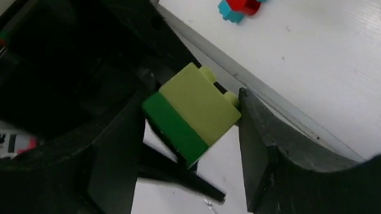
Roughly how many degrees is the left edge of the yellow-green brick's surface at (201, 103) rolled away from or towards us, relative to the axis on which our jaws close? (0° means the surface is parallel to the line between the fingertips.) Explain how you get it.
Normal (right, down, forward): x=0.01, y=-0.16, z=-0.99
Line between the fingertips: x=1.00, y=0.01, z=-0.05
Result: 3° towards us
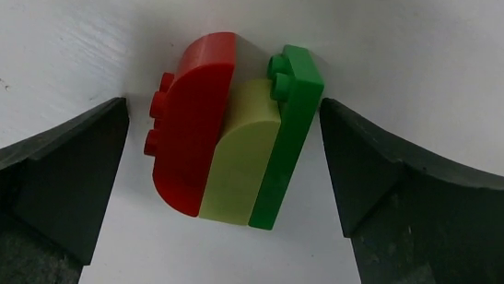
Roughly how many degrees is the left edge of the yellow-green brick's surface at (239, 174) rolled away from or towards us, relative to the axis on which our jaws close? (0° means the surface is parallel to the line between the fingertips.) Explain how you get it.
Normal (right, down, forward): x=0.04, y=0.59, z=-0.81
Line between the fingertips: x=1.00, y=0.00, z=0.03
Result: 1° towards us
